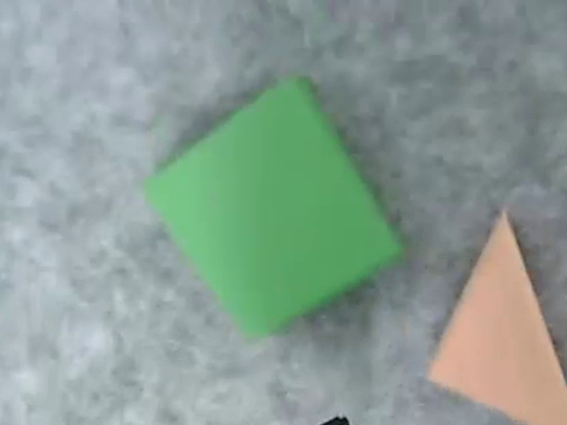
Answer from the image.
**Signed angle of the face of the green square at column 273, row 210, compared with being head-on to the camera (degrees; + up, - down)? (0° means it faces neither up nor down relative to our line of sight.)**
-10

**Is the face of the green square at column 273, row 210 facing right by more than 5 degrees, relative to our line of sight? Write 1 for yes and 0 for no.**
0

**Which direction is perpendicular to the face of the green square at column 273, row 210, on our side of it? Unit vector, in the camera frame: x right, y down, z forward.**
[-0.22, 0.18, -0.96]

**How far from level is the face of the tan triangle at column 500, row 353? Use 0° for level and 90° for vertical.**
2 degrees

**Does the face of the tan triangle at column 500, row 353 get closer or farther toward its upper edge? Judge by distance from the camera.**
closer

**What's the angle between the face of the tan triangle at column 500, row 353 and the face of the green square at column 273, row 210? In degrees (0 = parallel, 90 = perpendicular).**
3 degrees

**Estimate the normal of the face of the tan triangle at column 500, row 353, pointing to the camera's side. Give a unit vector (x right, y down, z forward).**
[-0.26, 0.16, -0.95]

